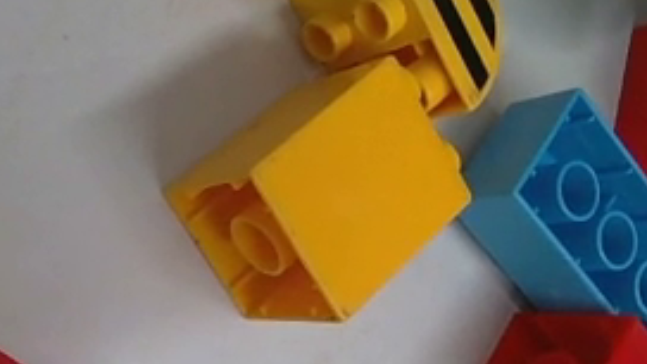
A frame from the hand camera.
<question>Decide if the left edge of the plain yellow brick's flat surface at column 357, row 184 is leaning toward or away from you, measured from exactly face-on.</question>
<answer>Toward me.</answer>
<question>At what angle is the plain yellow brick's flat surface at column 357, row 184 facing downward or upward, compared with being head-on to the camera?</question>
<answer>Upward by 7°.</answer>
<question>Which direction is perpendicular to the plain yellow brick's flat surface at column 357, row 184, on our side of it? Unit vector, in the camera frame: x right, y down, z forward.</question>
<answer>x=0.61, y=-0.10, z=-0.79</answer>
